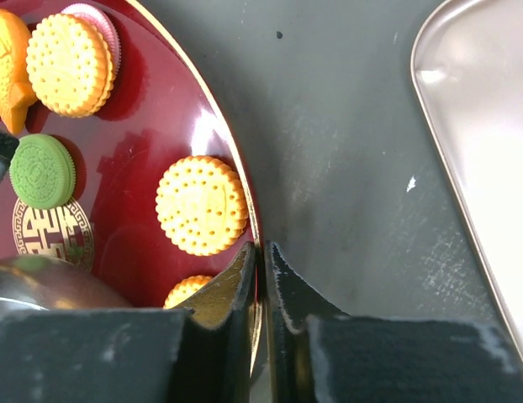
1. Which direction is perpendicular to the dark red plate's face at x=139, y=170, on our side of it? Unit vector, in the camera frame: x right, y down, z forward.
(-0.36, 0.15, -0.92)
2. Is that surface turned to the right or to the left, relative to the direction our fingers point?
To the left
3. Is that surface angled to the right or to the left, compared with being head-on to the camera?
To the left
